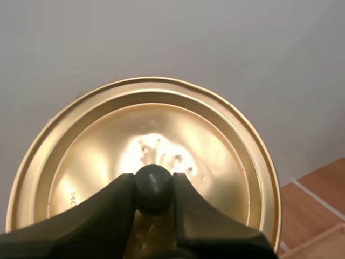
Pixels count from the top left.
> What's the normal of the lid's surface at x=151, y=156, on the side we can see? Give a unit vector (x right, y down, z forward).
x=0.06, y=-0.28, z=-0.96
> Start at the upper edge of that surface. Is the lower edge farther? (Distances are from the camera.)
no
